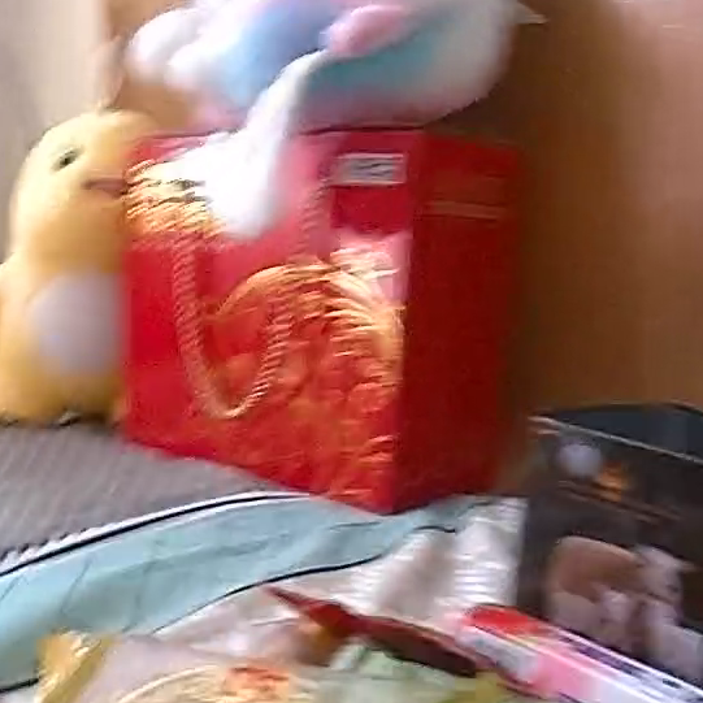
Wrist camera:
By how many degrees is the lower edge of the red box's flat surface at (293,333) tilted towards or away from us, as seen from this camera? 4 degrees away
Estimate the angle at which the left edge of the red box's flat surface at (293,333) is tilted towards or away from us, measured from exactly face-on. 40 degrees away
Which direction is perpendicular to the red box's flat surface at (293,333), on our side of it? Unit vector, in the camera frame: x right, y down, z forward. (-0.60, 0.06, -0.80)
